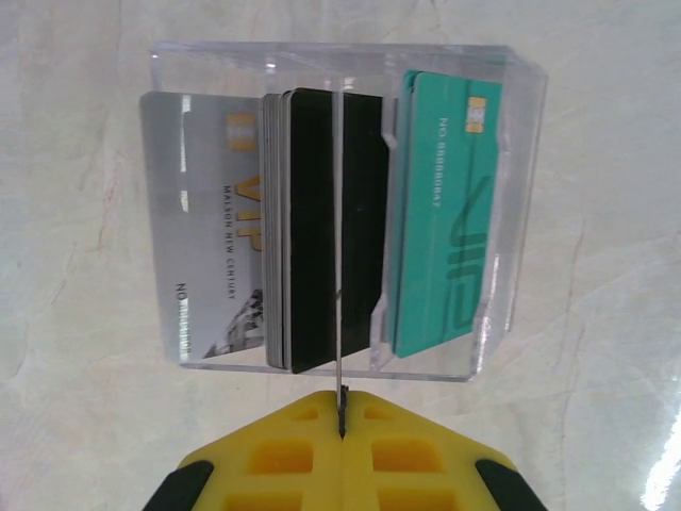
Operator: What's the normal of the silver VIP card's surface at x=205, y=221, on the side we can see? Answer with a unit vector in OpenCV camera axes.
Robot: x=0.47, y=0.24, z=-0.85
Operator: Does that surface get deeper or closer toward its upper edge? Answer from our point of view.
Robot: closer
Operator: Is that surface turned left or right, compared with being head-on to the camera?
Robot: right
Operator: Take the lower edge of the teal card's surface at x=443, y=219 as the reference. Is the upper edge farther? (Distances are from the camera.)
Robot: no
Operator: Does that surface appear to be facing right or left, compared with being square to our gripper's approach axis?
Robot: right
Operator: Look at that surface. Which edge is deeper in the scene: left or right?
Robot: the right edge
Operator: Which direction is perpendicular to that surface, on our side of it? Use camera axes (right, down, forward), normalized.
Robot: x=0.55, y=0.23, z=-0.80
